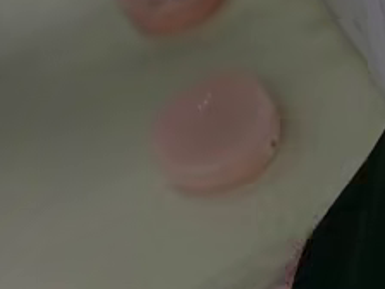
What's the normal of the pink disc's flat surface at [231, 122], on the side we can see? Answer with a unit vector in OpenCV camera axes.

(-0.41, -0.49, -0.76)

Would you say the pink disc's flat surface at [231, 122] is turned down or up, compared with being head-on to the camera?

up

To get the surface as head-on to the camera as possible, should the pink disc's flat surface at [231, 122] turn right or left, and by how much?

turn it 26 degrees right

